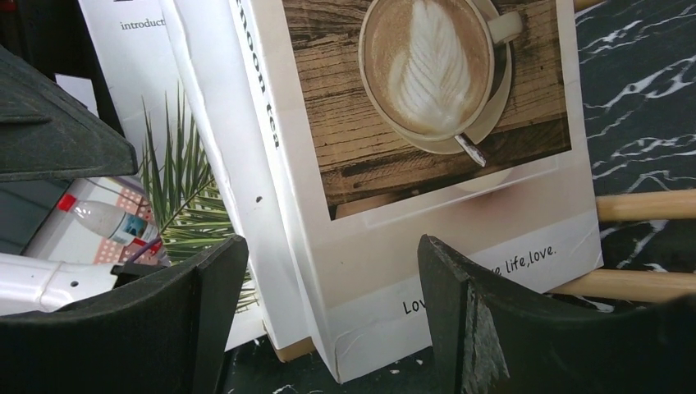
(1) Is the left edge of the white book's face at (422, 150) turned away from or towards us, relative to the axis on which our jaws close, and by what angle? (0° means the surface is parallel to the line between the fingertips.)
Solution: towards by 14°
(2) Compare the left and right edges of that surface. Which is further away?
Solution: right
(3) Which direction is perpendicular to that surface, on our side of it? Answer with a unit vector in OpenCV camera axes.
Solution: x=0.25, y=0.06, z=-0.97
